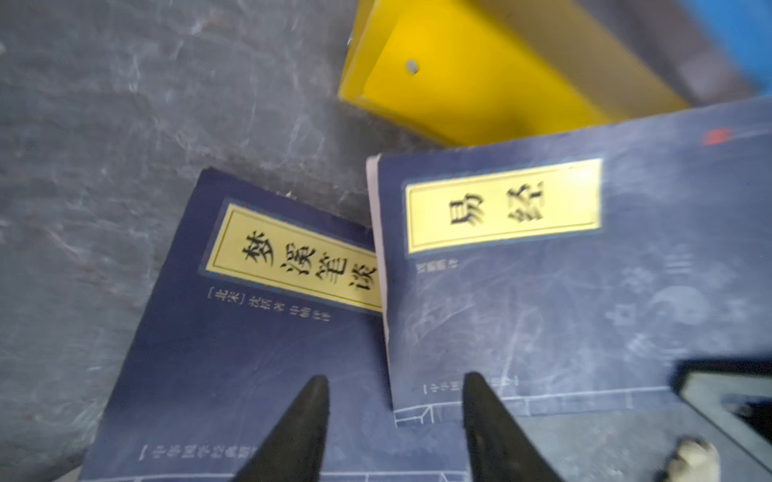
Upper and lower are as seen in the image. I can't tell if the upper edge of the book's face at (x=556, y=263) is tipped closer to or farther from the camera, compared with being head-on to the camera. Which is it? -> closer
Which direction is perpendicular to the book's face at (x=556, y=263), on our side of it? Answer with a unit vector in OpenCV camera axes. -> (-0.07, 0.18, -0.98)
